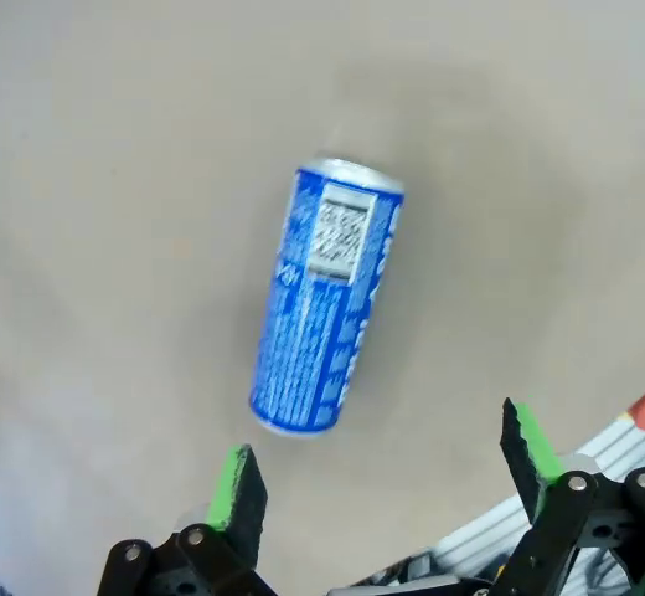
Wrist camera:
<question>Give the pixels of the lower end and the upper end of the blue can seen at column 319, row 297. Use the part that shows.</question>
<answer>column 287, row 433 and column 353, row 162</answer>
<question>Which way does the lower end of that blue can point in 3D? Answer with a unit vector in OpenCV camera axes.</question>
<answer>x=-0.23, y=0.93, z=0.28</answer>
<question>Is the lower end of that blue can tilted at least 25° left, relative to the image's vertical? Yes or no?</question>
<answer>No.</answer>
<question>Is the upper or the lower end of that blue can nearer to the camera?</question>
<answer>The upper end.</answer>
